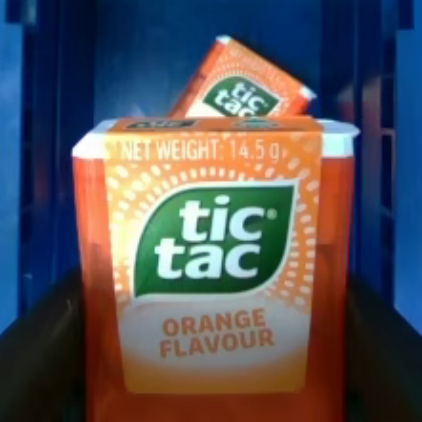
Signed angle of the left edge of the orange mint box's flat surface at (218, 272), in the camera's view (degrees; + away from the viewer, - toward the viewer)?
0
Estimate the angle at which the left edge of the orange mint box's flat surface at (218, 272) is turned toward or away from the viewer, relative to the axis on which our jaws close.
Toward the viewer by 3°.
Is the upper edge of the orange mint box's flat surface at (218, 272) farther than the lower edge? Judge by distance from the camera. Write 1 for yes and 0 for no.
0
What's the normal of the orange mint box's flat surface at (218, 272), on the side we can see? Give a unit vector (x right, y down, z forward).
x=-0.01, y=0.18, z=-0.98
